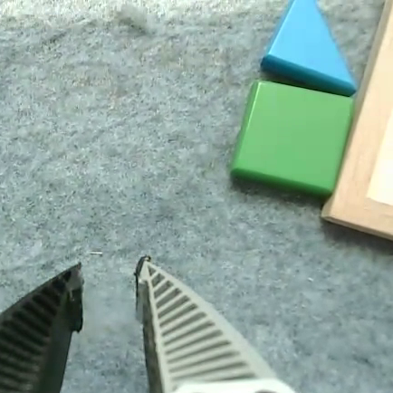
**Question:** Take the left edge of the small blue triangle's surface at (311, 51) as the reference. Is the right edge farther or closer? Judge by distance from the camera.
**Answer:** farther

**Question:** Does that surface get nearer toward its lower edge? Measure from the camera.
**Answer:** yes

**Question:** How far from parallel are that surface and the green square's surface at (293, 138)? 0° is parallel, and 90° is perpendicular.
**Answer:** 1 deg

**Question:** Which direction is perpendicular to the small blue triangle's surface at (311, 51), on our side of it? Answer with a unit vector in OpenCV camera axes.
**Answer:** (0.08, -0.15, -0.99)

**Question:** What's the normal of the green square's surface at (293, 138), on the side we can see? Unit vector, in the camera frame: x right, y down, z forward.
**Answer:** (0.08, -0.14, -0.99)

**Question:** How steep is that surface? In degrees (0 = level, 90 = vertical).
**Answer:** 1 deg

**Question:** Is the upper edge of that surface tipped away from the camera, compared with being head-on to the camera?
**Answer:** yes

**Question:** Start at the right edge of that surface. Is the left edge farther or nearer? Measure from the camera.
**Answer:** nearer

